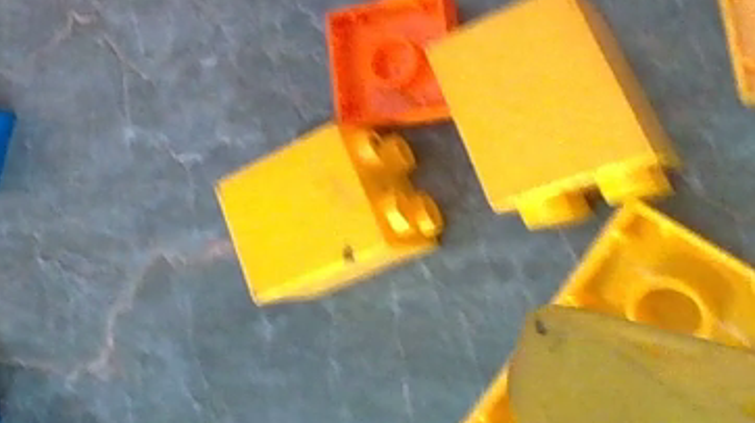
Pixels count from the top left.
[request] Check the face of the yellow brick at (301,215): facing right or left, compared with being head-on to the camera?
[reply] Left
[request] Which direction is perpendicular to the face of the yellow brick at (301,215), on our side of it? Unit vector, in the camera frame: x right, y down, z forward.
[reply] (-0.41, -0.01, -0.91)
